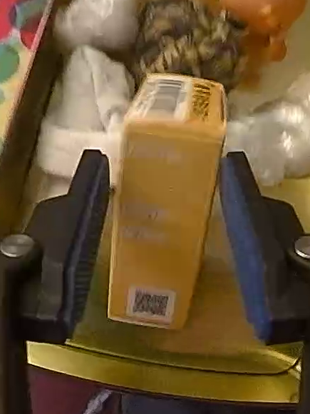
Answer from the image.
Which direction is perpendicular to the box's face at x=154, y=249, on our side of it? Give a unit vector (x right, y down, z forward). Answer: [-0.03, 0.46, -0.89]
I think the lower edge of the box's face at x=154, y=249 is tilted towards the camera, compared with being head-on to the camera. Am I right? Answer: no
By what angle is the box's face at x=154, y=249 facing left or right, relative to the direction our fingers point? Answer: left by 1 degree
